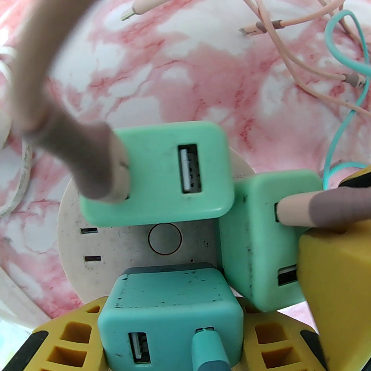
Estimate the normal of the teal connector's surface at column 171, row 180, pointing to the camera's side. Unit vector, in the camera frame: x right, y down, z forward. x=0.10, y=-0.04, z=-0.99
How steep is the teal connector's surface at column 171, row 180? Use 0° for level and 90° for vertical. 7°
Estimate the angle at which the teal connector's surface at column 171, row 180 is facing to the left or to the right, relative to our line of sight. 2° right
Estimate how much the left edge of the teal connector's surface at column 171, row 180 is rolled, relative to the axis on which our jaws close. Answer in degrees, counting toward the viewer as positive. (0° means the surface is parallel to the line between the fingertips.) -1
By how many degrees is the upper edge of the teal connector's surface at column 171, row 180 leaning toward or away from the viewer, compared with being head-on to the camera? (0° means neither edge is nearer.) 4° away
